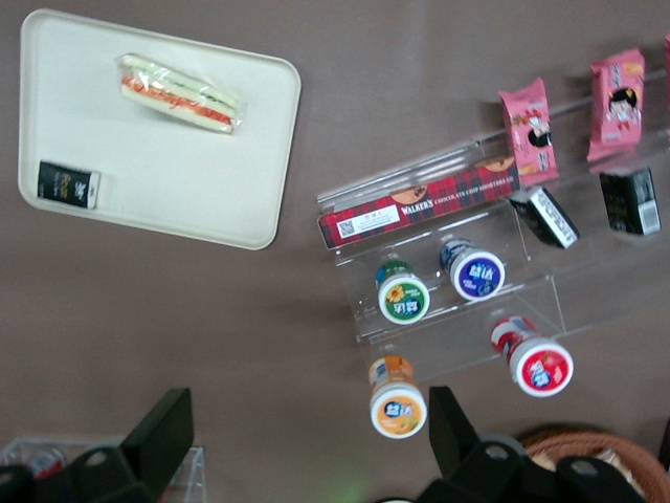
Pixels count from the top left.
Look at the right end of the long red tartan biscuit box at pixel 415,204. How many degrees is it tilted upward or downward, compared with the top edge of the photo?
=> Upward by 18°.
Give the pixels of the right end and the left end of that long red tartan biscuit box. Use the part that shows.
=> 518,171 and 322,235
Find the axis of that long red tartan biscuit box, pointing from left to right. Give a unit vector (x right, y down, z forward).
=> [0.95, -0.31, -0.10]
